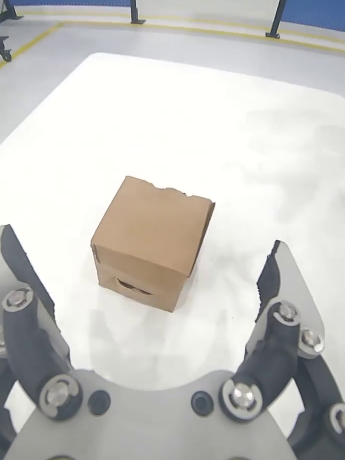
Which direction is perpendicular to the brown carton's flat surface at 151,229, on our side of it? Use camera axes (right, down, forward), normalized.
x=0.08, y=-0.57, z=-0.82
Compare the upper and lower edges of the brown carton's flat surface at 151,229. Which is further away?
Upper.
